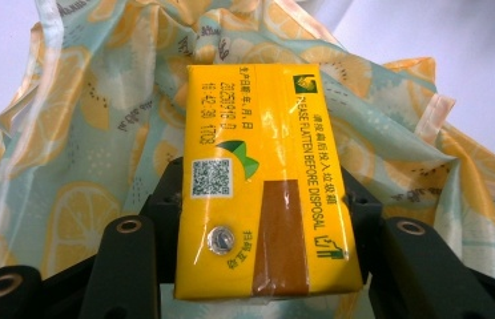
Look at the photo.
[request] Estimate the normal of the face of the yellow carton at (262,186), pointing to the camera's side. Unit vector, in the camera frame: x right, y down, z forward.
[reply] (0.10, -0.40, -0.91)
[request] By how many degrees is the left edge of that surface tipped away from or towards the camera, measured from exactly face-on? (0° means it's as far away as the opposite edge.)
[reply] 9 deg towards the camera
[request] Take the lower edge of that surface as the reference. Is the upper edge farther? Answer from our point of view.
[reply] yes
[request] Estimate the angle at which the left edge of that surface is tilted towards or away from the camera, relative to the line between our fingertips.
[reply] 2 deg towards the camera
